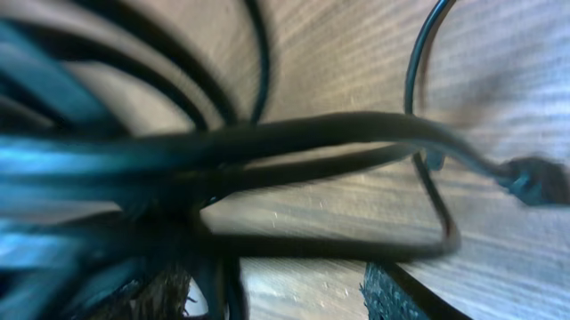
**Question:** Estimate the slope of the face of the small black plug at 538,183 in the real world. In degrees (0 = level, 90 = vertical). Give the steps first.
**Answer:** Normal (right, down, forward): x=-0.77, y=0.06, z=-0.63
Up: x=-0.77, y=0.05, z=-0.64
Result: 0°

